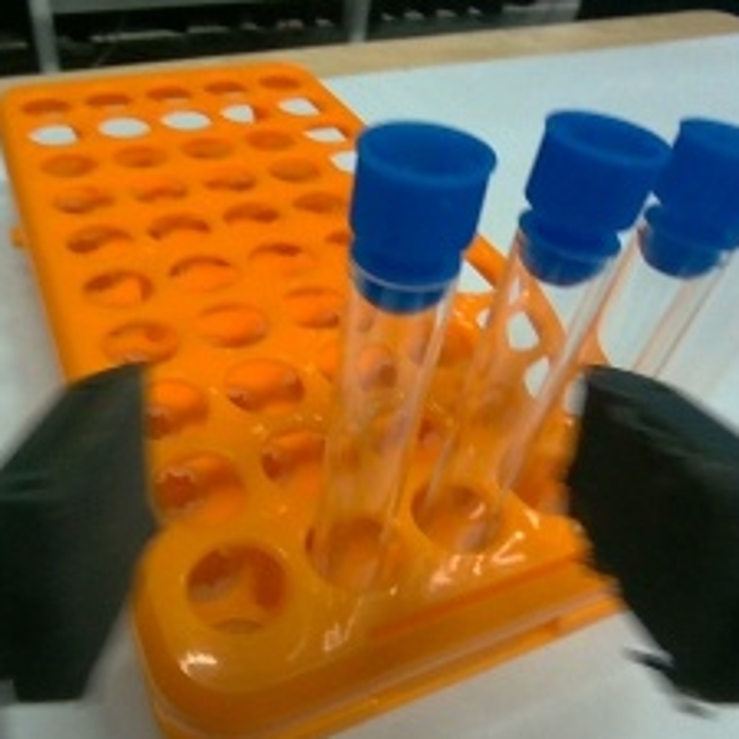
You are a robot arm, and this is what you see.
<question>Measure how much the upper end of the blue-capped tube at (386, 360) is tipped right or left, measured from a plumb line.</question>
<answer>left by 1 deg</answer>
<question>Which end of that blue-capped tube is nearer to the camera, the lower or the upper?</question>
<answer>upper</answer>
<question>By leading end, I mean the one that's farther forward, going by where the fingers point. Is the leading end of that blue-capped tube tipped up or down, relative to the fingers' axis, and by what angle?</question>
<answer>down by 62 deg</answer>
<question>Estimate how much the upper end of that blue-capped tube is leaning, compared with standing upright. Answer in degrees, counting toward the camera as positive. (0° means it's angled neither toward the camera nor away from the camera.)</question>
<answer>1</answer>
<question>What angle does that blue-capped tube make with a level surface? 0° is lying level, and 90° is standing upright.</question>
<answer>89 deg</answer>
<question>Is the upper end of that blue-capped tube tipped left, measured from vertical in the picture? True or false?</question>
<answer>false</answer>
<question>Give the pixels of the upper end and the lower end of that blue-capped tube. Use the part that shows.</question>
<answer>(431, 124) and (343, 587)</answer>
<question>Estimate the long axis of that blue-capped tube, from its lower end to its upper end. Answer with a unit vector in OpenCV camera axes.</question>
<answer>(0.12, -0.72, -0.68)</answer>
